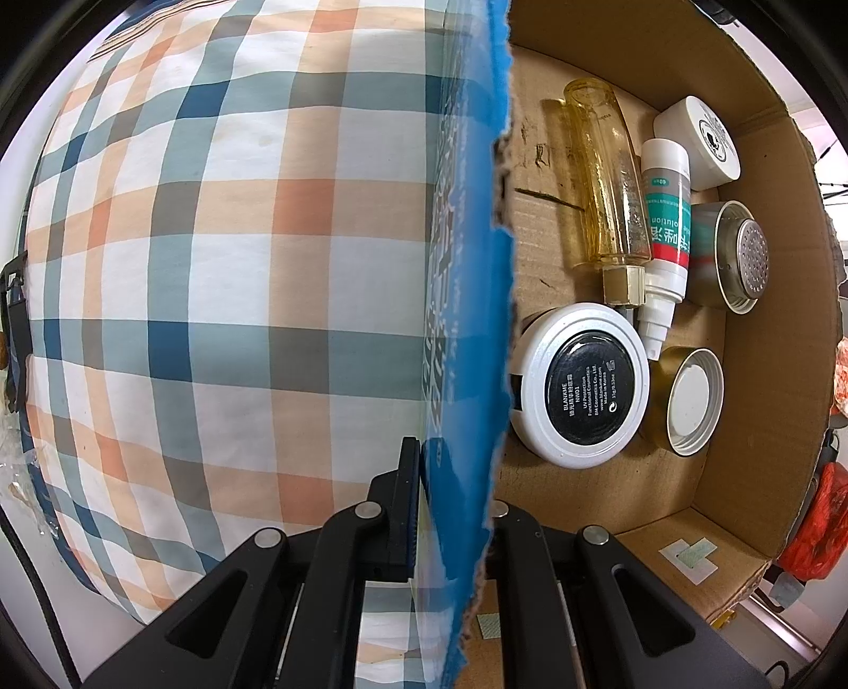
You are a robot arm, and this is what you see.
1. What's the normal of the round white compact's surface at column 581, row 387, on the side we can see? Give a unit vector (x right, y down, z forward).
x=0.11, y=-0.02, z=-0.99
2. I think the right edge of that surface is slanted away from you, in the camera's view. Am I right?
yes
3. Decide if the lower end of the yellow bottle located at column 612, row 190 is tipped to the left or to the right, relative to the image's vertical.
right
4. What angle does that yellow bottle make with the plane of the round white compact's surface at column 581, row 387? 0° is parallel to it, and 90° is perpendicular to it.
5°
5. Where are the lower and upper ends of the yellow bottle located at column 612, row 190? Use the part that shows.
column 624, row 306 and column 582, row 78
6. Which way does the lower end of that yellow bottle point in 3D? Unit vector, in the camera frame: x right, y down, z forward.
x=0.03, y=1.00, z=0.07
